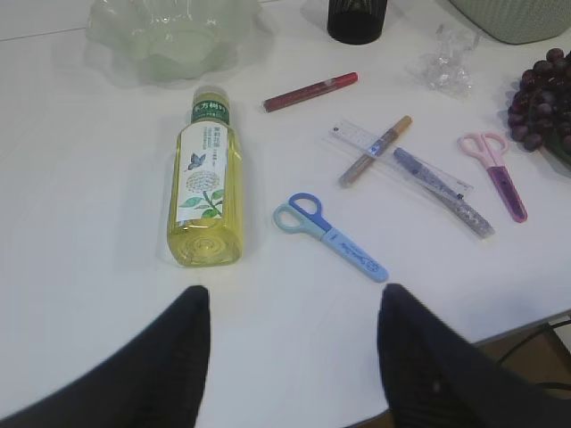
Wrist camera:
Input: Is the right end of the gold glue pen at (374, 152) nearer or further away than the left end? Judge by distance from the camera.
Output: Further away.
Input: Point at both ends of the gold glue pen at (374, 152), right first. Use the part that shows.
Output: (410, 117) and (341, 185)
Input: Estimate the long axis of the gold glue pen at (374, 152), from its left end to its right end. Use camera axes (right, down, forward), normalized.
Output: (0.66, -0.62, 0.42)
